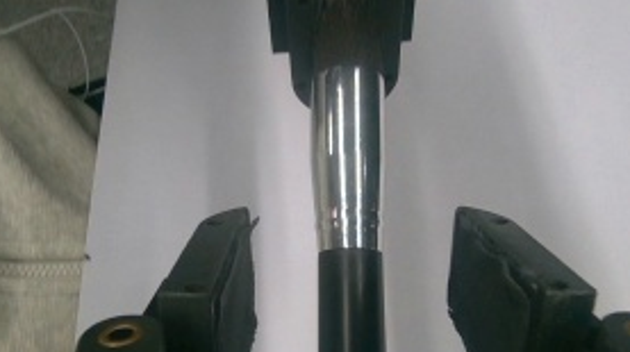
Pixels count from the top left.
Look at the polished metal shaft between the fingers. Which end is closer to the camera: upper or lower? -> Lower.
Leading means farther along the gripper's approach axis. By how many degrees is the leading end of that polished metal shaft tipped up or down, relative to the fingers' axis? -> Up by 58 degrees.
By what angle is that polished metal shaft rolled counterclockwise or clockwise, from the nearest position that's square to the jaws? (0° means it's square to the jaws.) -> Counterclockwise by 1 degree.
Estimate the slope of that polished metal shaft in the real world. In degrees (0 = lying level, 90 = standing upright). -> 9 degrees.
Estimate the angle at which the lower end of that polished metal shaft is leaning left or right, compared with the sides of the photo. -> Right by 1 degree.
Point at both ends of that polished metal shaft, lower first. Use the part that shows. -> 349,248 and 344,66
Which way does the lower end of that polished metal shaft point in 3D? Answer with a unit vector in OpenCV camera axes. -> [0.01, 0.95, -0.32]
